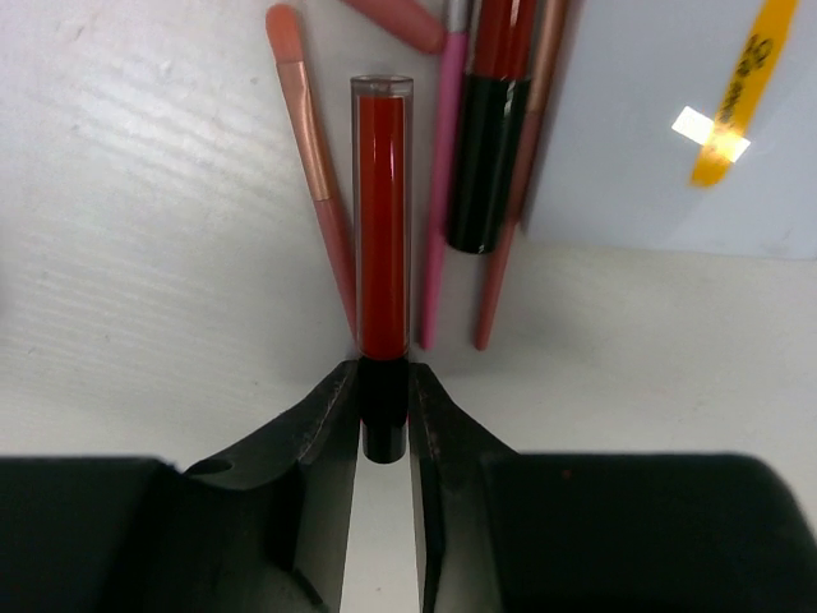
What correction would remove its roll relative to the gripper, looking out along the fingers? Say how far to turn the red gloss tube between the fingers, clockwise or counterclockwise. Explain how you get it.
Ends: upper (x=383, y=76); lower (x=382, y=360)
Axis, lower to upper (right, down, forward): x=0.03, y=-0.87, z=-0.49
Fingers: x=0.00, y=-0.76, z=0.65
Result: turn it 1° counterclockwise

